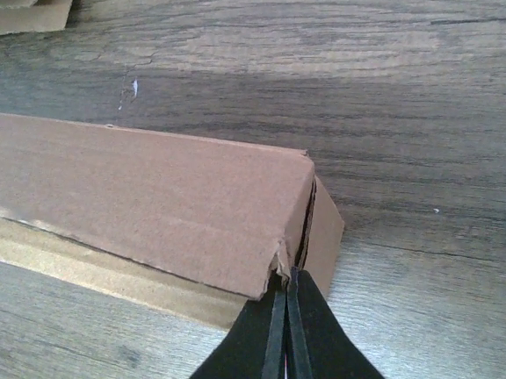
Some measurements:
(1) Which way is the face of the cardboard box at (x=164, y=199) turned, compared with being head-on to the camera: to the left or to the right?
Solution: left
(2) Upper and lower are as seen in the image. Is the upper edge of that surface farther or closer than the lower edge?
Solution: farther
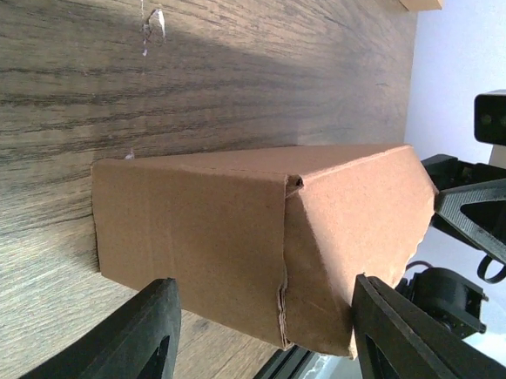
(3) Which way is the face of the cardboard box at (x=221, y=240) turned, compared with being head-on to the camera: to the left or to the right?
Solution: left
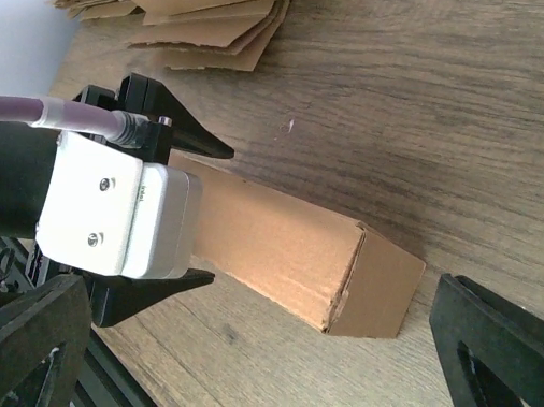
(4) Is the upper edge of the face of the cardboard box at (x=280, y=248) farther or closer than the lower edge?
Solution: farther
